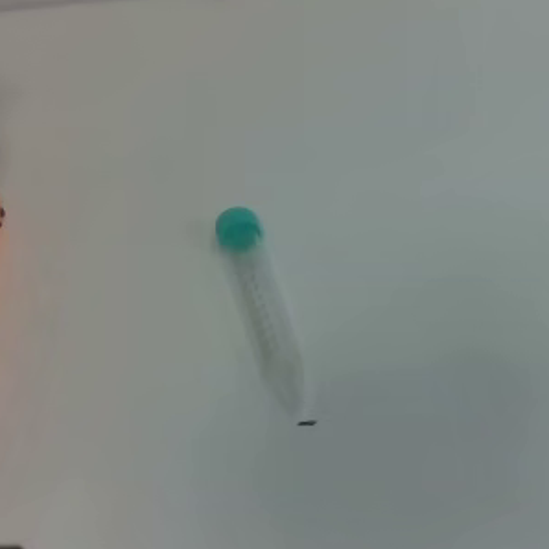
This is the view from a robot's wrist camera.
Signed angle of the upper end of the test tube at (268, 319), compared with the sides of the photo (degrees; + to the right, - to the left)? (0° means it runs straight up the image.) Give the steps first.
Ends: upper (233, 208); lower (302, 428)
Result: -17
